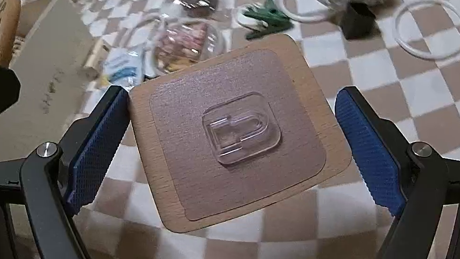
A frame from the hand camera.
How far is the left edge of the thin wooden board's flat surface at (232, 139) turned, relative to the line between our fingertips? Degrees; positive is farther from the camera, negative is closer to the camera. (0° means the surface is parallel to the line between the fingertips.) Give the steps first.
Normal (right, down, forward): (-0.12, -0.19, -0.97)
Line between the fingertips: (1.00, 0.00, -0.01)
Result: 7

